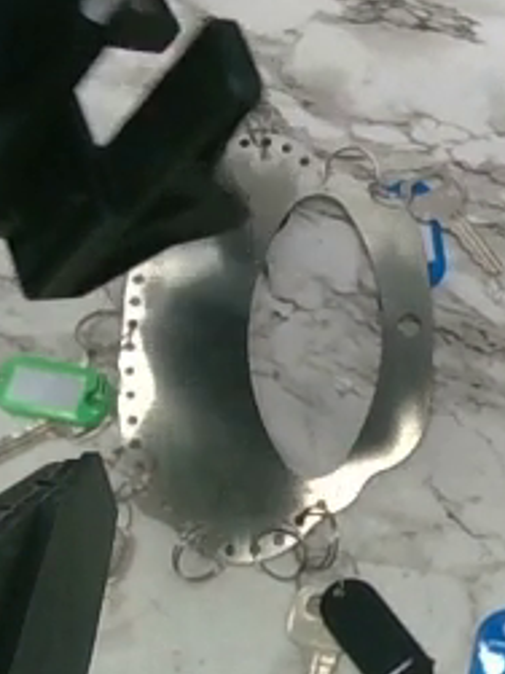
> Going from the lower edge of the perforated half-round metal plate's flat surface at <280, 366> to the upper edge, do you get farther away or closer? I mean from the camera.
Farther away.
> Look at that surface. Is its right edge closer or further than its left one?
Closer.
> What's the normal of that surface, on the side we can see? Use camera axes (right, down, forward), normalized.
(-0.21, -0.37, -0.90)
